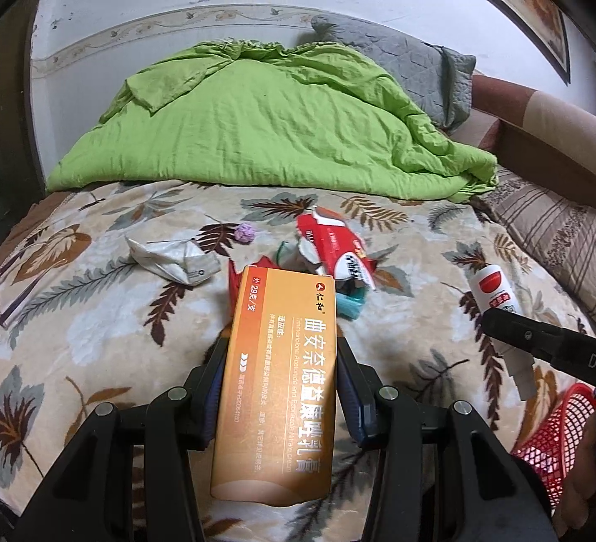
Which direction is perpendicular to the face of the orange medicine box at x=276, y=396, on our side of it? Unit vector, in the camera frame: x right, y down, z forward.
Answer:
x=0.23, y=-0.59, z=-0.77
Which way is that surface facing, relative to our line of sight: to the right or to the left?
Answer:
To the right
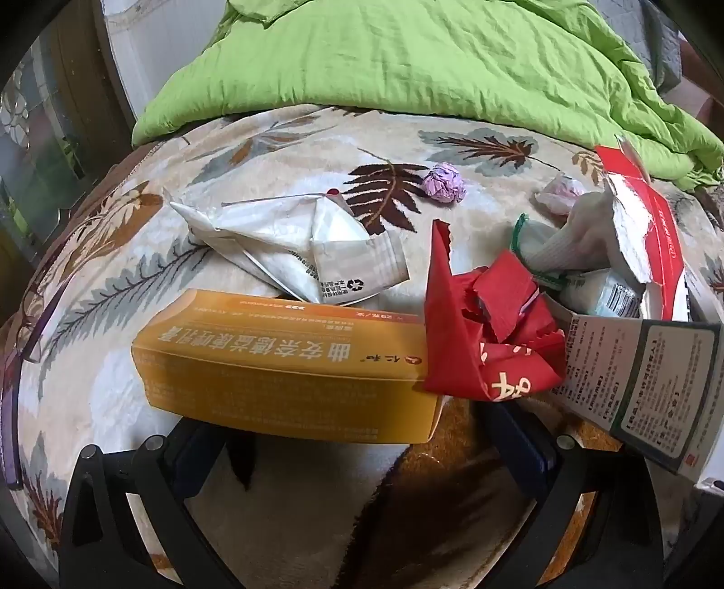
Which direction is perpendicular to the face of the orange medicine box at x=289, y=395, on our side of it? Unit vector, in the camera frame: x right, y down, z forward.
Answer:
x=0.02, y=0.23, z=-0.97
